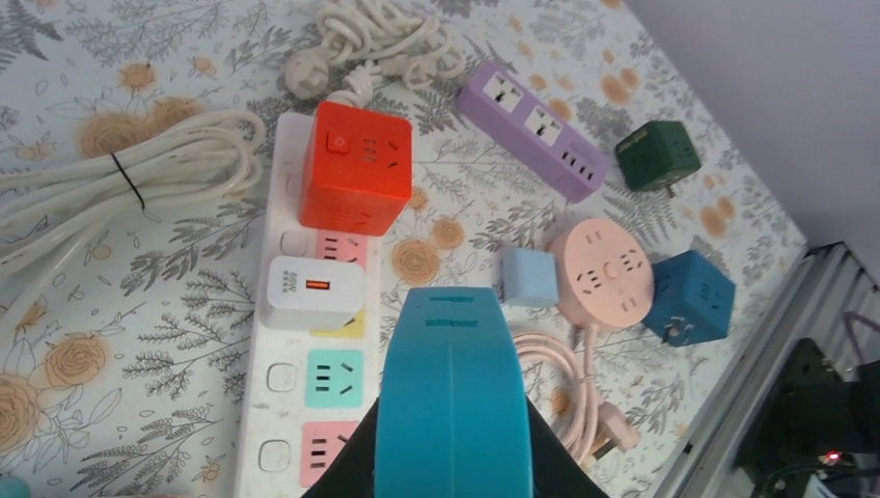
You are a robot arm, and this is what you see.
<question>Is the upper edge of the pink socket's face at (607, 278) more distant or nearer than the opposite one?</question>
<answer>more distant</answer>
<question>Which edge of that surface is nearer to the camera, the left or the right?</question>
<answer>left</answer>
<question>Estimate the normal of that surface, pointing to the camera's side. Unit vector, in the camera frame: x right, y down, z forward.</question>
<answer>(0.38, -0.33, -0.86)</answer>
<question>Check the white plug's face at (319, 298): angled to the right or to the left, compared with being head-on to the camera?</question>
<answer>right</answer>
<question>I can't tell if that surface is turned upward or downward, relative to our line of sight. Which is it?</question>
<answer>up</answer>
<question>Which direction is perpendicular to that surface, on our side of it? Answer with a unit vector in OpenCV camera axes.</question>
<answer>(0.40, -0.34, -0.85)</answer>
